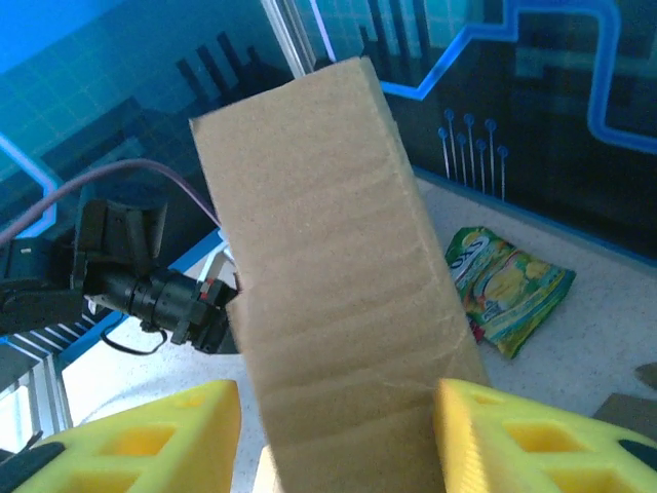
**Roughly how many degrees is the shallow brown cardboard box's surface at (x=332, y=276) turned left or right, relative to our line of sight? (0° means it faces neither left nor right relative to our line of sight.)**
5° left

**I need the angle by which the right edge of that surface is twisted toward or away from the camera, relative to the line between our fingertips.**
4° toward the camera

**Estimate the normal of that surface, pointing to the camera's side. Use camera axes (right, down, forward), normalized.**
x=-0.09, y=-0.12, z=-0.99

